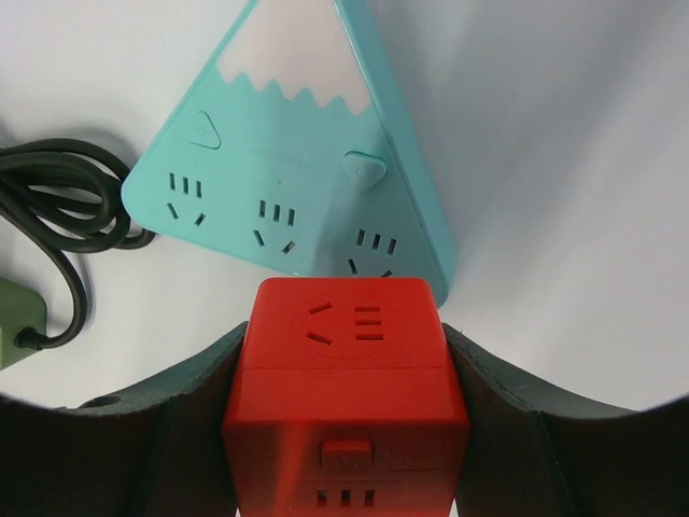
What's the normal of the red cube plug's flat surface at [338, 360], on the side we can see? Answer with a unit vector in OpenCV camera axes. [0.01, -0.79, -0.62]
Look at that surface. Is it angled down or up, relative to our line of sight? Up.
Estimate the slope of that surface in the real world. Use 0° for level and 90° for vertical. 74 deg.
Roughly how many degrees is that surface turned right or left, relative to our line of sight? 0 deg.
